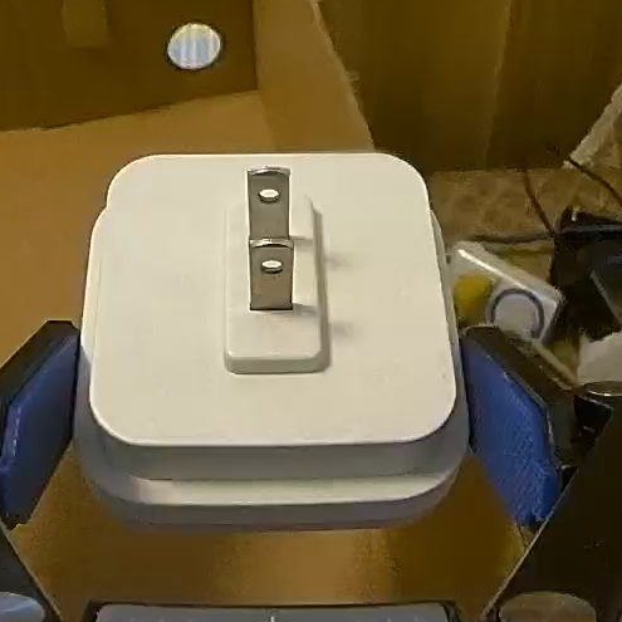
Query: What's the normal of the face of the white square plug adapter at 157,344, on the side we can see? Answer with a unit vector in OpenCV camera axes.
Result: [0.01, -0.57, -0.82]
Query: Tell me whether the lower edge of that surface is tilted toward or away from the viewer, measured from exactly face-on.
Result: Toward the viewer
